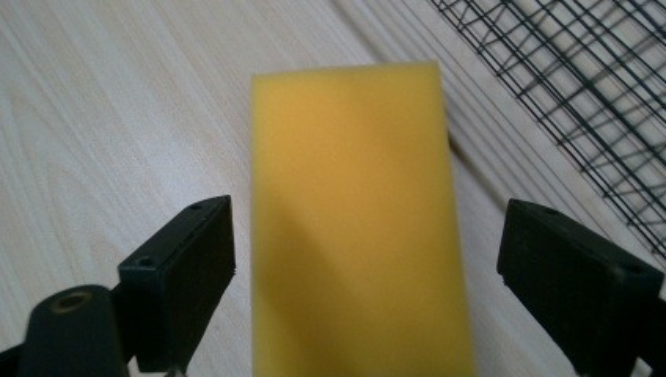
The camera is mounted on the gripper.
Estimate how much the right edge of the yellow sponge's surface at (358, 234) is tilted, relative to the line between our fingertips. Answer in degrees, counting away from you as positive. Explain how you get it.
Normal (right, down, forward): (-0.05, -0.17, -0.98)
Line between the fingertips: (1.00, 0.01, 0.01)
Result: -3
